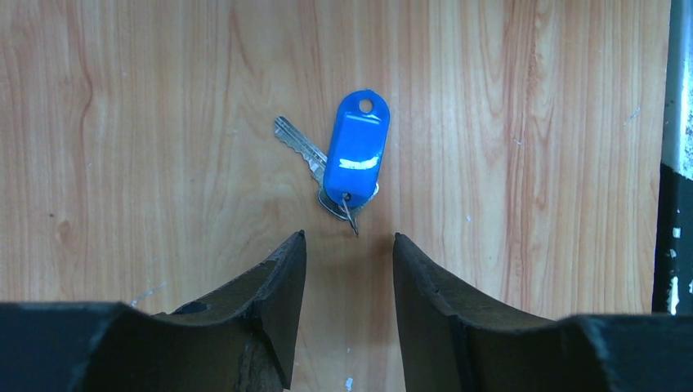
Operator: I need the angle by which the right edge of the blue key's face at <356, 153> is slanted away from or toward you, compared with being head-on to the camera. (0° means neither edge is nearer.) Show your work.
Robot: Normal (right, down, forward): x=0.06, y=-0.01, z=-1.00
Result: Away from me by 5°
